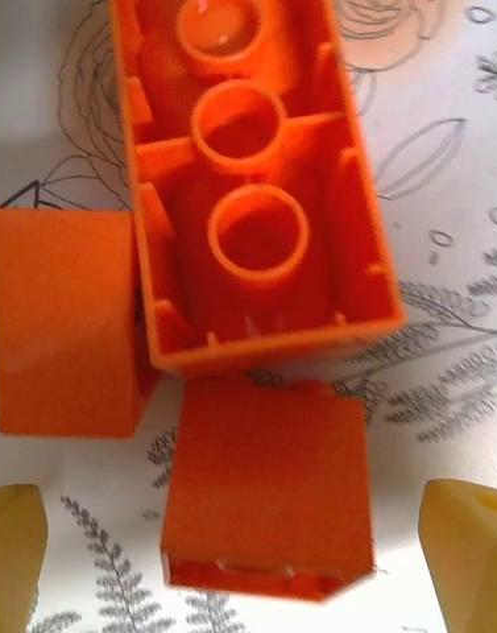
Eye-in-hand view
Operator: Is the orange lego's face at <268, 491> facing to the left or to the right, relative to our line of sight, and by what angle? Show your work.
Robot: Normal (right, down, forward): (0.14, -0.50, -0.85)
Result: Right by 10 degrees
